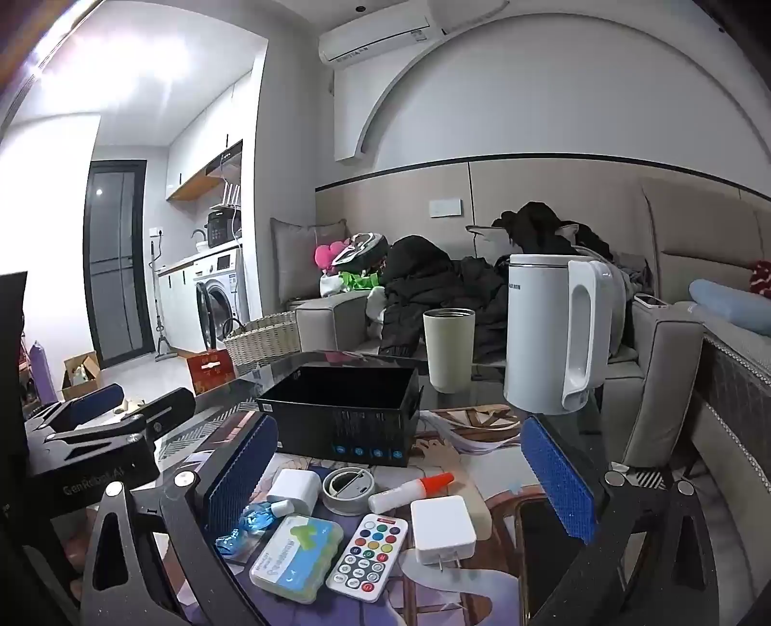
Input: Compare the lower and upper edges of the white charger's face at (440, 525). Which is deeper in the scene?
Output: Upper
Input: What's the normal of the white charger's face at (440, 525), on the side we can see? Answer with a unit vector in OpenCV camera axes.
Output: (-0.08, -0.98, -0.18)
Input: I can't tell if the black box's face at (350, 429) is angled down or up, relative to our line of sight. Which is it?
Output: Down
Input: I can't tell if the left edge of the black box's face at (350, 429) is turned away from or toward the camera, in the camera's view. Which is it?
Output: Away
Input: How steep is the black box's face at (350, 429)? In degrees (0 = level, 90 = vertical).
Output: 89°
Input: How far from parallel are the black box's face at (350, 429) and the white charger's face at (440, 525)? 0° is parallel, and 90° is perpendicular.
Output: 89°
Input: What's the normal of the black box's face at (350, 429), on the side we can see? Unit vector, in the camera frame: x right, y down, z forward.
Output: (-0.22, 0.18, -0.96)
